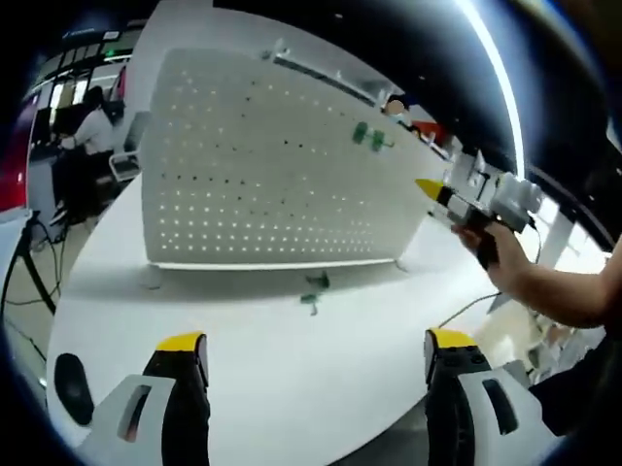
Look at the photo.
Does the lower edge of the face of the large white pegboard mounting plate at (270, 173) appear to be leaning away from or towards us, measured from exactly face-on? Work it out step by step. Normal (right, down, forward): x=0.42, y=0.54, z=-0.73
Result: Away.
